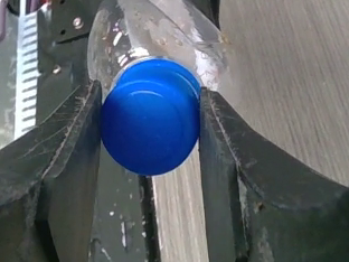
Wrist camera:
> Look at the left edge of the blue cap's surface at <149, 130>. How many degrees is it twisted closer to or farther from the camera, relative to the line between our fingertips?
farther from the camera by 5°
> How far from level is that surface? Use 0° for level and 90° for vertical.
40°
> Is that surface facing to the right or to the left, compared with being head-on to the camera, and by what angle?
to the left by 7°
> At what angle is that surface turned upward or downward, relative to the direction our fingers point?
upward by 41°
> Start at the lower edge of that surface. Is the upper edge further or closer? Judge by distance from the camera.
closer
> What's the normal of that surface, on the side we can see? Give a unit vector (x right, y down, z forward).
[-0.07, 0.34, -0.94]
